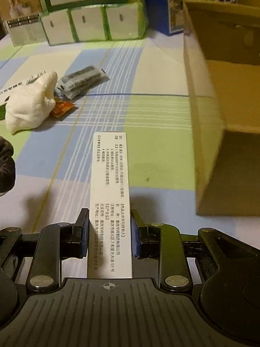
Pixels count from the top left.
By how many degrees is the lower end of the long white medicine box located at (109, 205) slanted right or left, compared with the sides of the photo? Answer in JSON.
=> {"direction": "right", "degrees": 1}
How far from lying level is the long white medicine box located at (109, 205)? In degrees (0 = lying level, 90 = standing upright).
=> 1°
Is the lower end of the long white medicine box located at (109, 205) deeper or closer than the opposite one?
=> closer
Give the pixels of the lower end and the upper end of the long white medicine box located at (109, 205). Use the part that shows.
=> (110, 278) and (108, 131)
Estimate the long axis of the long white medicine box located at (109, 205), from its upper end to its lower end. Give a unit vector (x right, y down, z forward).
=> x=0.06, y=0.84, z=-0.53
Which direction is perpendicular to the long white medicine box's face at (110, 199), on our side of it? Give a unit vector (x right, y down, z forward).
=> x=0.07, y=-0.54, z=-0.84
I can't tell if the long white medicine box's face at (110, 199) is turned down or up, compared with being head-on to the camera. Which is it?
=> up
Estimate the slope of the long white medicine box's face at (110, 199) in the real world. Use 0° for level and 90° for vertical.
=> 8°
